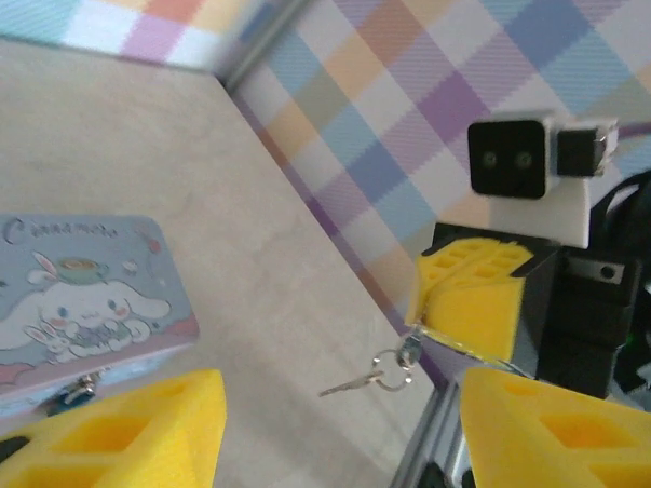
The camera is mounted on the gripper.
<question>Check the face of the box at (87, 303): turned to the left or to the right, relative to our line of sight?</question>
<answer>right</answer>
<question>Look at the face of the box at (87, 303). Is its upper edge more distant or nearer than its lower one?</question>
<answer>more distant</answer>
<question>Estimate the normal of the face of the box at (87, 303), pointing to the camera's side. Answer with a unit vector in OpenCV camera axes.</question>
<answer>(0.68, -0.52, -0.51)</answer>
